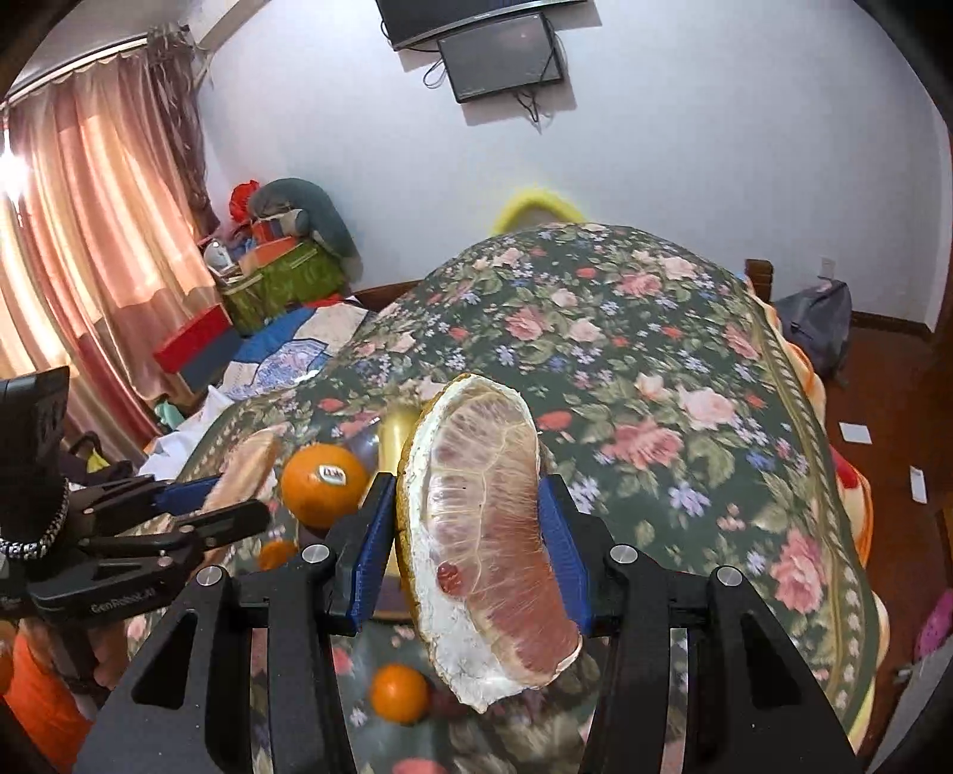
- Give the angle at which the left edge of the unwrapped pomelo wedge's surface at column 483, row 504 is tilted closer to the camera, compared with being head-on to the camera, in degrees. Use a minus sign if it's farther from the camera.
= 29
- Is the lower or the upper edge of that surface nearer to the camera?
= lower
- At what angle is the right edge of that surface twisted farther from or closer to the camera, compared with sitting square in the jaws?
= farther by 25 degrees
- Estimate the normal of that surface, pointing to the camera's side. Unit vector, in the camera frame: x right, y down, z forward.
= (0.45, -0.49, -0.74)
